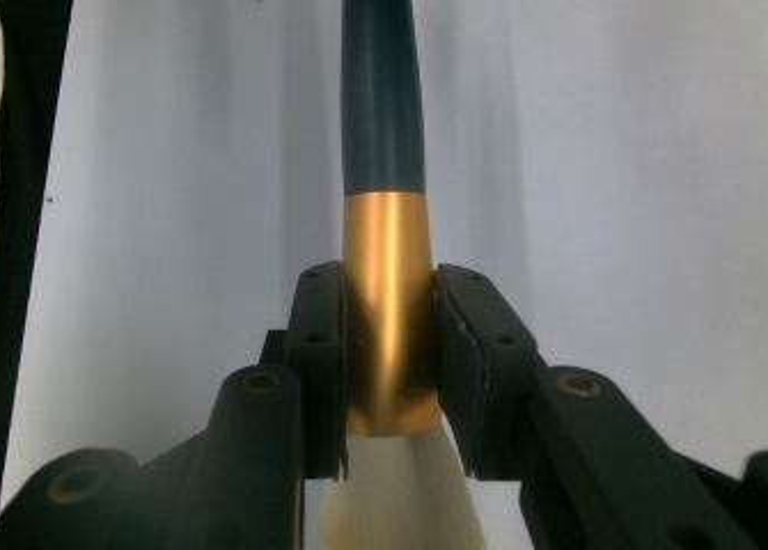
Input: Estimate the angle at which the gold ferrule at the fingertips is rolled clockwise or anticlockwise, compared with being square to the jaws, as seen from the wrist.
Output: 4° anticlockwise
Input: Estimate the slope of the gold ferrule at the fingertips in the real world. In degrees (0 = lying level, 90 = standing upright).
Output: 8°
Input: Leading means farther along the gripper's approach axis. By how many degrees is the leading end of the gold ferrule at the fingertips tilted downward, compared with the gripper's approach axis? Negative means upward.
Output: -71
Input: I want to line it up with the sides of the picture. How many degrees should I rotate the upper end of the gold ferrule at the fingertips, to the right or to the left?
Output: turn it 4° right
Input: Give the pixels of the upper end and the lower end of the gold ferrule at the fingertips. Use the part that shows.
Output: (381, 192) and (398, 434)
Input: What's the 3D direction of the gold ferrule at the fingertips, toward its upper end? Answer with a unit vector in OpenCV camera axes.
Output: [-0.07, -1.00, 0.01]
